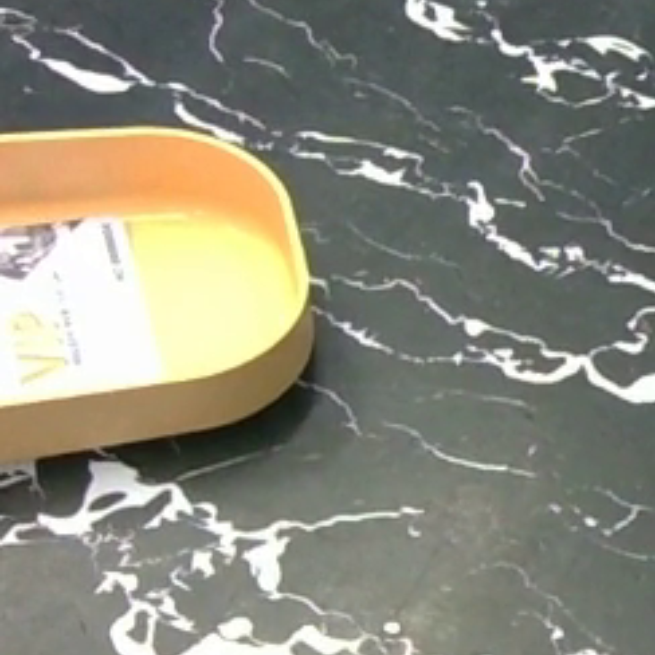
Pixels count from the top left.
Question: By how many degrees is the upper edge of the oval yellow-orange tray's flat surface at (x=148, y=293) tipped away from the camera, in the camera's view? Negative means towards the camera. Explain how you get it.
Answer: Normal (right, down, forward): (-0.04, -0.53, -0.85)
Result: 33

